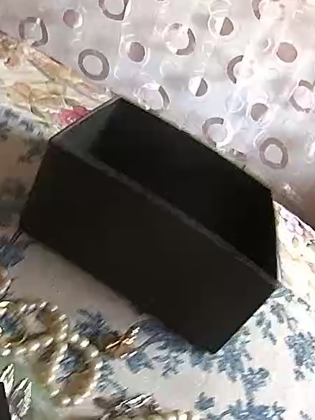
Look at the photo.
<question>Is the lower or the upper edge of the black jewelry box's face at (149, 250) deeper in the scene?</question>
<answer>lower</answer>
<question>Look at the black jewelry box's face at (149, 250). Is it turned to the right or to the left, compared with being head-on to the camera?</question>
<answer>left</answer>
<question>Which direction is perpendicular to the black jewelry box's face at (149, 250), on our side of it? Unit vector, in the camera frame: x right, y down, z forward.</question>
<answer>(-0.20, 0.39, -0.90)</answer>
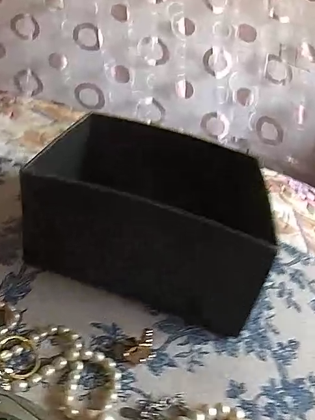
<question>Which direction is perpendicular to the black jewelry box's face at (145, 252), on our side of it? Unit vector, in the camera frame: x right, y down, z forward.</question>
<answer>(-0.16, 0.43, -0.89)</answer>
